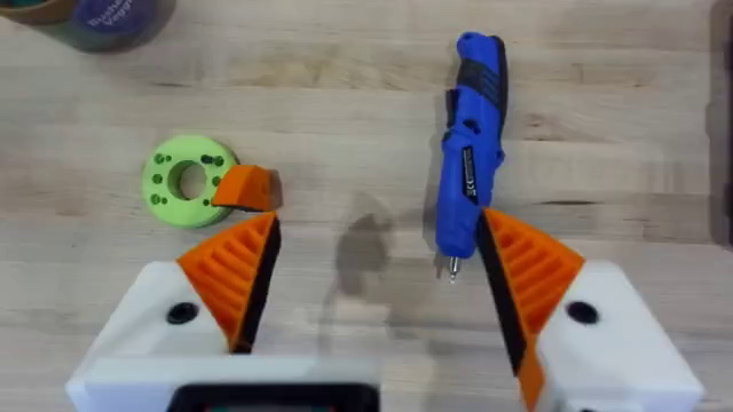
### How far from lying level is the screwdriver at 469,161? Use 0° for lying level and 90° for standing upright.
3°

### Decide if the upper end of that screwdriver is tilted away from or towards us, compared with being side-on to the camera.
Away from us

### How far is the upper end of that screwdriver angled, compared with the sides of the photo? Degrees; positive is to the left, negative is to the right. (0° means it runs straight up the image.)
-9

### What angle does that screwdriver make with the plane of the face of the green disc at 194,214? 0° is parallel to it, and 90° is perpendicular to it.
3°

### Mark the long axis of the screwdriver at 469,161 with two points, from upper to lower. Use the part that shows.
490,33 and 449,281

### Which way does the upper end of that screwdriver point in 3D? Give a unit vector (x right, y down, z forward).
x=0.19, y=-0.97, z=0.12

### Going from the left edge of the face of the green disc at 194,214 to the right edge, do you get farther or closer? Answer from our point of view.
Closer

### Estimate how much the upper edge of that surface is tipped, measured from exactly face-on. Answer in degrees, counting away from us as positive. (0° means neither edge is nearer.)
4

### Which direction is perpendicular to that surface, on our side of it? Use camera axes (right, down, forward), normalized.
x=-0.07, y=-0.08, z=-0.99

